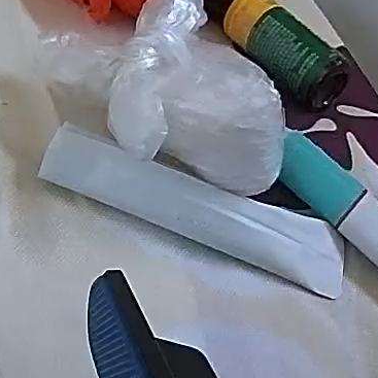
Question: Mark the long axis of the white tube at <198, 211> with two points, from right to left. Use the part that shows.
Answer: <348, 273> and <46, 150>

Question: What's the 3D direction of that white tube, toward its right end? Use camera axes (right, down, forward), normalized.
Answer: x=0.92, y=0.37, z=0.13

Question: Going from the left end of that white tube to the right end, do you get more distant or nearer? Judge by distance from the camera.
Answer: More distant

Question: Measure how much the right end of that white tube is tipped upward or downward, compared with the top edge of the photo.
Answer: Downward by 22 deg

